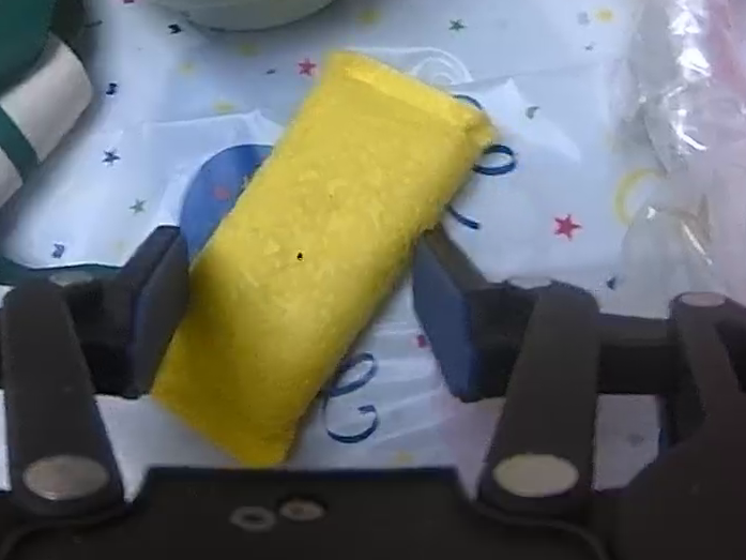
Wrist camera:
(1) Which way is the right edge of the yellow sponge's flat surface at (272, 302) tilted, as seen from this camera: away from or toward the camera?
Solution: toward
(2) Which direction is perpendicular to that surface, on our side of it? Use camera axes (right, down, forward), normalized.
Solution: x=-0.11, y=-0.01, z=-0.99
